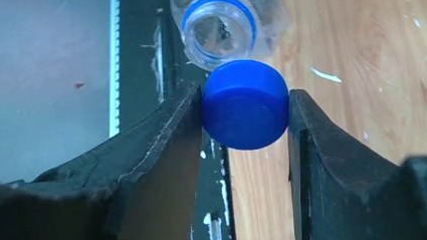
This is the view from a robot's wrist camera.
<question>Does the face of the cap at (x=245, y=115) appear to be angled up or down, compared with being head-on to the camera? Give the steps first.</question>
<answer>Normal (right, down, forward): (-0.10, 0.60, -0.79)
Result: Down.</answer>
